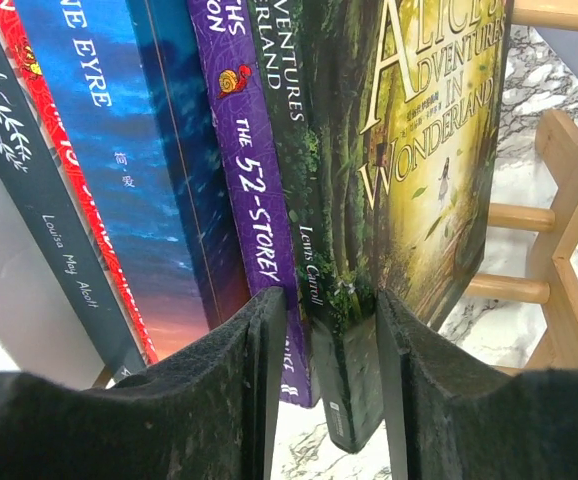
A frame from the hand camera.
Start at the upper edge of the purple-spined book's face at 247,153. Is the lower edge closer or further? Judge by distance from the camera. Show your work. Normal (right, down, forward): x=-0.43, y=0.57, z=-0.70
Result: further
